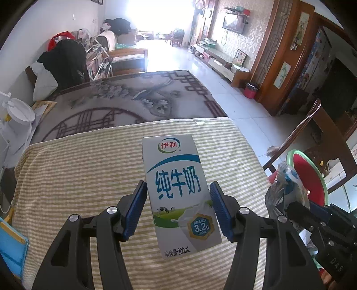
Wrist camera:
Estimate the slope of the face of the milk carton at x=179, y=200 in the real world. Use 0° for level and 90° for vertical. 9 degrees
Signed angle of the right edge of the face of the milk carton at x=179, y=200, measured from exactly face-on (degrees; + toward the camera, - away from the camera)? -10
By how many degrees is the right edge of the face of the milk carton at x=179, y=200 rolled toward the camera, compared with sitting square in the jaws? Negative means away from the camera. -9
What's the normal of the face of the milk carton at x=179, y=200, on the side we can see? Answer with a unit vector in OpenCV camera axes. [0.17, -0.49, -0.86]
